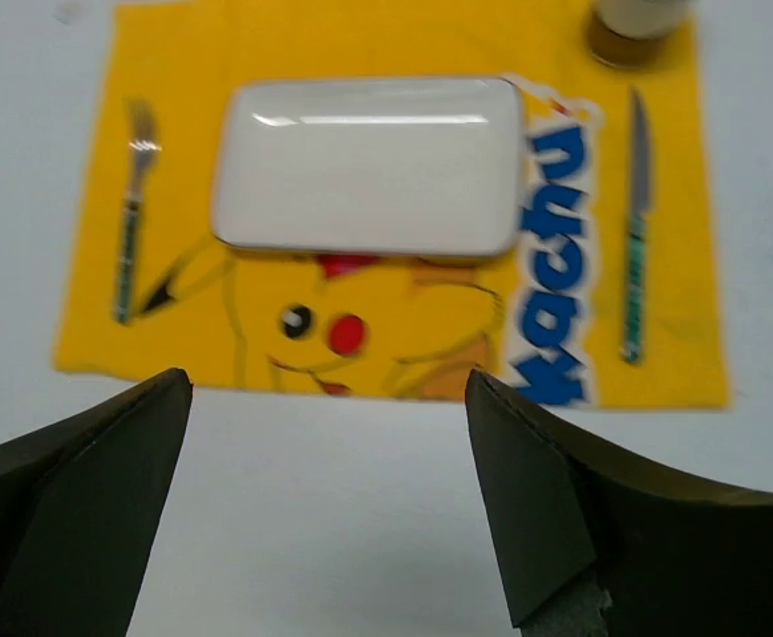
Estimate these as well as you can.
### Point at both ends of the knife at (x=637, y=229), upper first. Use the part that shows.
(x=644, y=86) and (x=631, y=362)

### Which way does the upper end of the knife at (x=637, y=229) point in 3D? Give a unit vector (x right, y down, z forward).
[0.12, -0.97, 0.18]

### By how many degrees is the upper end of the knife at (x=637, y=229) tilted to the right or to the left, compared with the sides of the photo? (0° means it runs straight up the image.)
right by 3 degrees

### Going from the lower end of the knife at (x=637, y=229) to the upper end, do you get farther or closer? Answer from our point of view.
farther

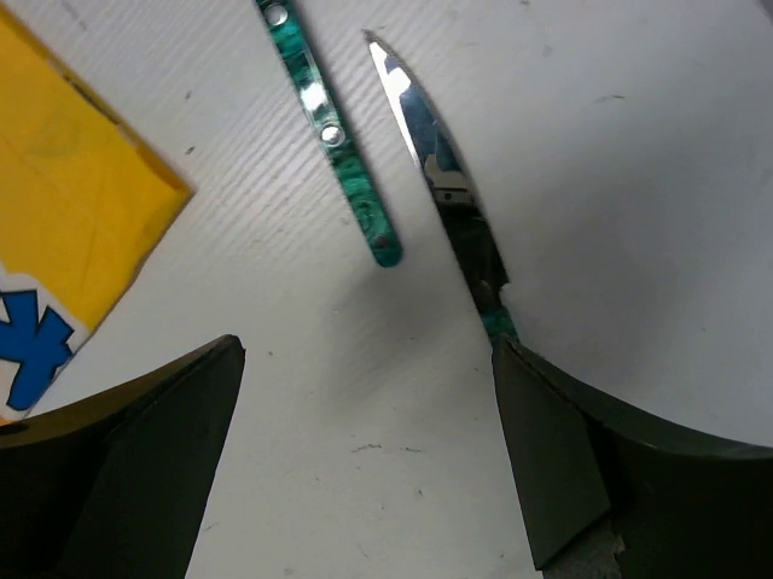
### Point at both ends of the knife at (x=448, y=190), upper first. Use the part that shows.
(x=378, y=24) and (x=512, y=341)

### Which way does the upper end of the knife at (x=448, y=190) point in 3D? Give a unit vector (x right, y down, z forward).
[-0.42, -0.88, -0.21]

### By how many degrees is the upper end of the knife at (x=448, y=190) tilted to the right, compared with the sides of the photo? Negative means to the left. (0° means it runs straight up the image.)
-23

